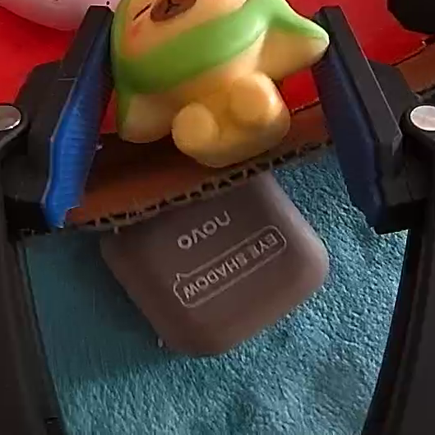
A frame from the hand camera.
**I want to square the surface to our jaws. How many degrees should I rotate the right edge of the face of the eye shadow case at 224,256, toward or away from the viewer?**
Turn it toward the viewer by 9°

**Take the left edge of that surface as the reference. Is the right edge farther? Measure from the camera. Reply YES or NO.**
YES

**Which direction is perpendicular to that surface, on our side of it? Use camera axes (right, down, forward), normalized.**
[0.19, -0.01, -0.98]

